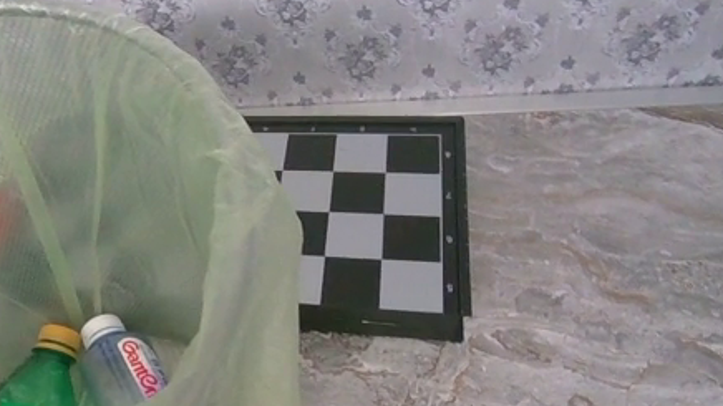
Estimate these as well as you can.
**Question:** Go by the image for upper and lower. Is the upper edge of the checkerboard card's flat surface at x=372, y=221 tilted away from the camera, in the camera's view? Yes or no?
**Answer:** yes

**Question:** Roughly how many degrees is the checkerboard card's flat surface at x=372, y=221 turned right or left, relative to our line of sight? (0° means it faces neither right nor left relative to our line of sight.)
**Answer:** 2° right

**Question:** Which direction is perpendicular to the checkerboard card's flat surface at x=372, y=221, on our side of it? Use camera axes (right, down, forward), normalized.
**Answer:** [0.01, -0.61, -0.79]

